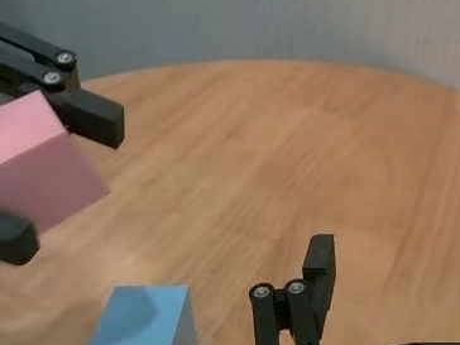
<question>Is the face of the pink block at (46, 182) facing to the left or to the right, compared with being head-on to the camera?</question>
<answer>right</answer>
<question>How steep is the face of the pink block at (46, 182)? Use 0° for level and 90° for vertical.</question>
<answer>88 degrees</answer>
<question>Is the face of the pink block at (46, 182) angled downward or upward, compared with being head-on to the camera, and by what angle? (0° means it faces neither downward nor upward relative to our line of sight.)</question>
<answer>down by 31 degrees</answer>
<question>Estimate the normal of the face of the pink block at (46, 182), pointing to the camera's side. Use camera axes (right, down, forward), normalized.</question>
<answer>[0.48, 0.48, -0.73]</answer>
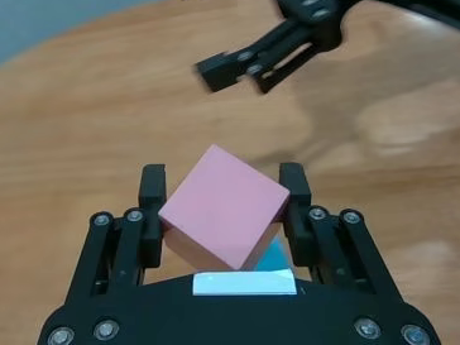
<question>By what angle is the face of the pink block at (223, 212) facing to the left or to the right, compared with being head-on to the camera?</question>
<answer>right by 1 degree</answer>
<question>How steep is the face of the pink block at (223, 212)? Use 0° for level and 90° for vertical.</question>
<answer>17 degrees</answer>
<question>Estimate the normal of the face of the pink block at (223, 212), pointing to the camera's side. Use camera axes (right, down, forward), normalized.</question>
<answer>[0.03, -0.43, -0.90]</answer>
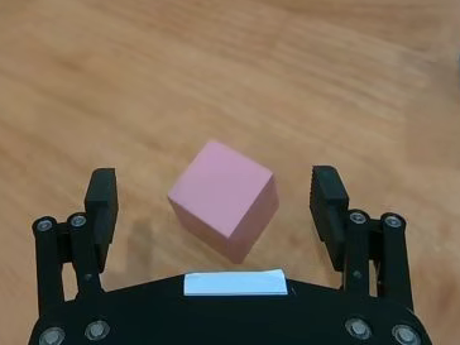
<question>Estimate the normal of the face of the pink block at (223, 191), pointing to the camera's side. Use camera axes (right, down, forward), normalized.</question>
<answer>[-0.13, -0.45, -0.88]</answer>
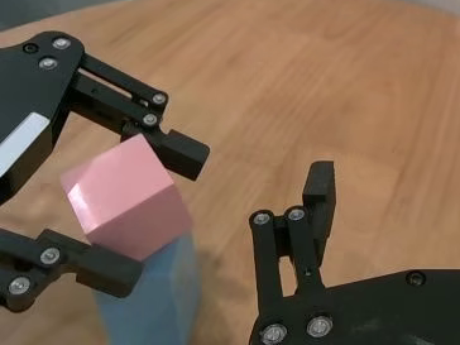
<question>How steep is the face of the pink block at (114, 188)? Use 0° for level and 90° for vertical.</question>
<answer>12 degrees</answer>
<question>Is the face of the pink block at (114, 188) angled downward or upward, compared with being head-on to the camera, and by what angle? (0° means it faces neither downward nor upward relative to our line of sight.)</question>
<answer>up by 36 degrees</answer>
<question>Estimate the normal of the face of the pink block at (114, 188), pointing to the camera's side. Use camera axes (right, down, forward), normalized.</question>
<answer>[-0.21, -0.56, -0.80]</answer>
